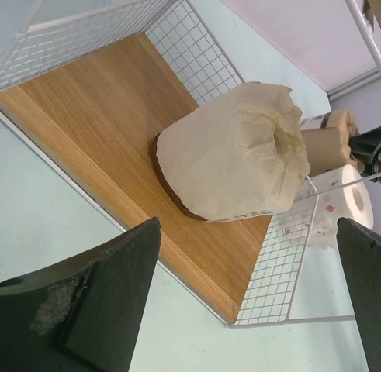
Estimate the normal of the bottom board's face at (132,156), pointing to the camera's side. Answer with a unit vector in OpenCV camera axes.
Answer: [0.65, -0.29, -0.70]
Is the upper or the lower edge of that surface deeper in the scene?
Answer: the upper edge
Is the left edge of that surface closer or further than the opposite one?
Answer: closer
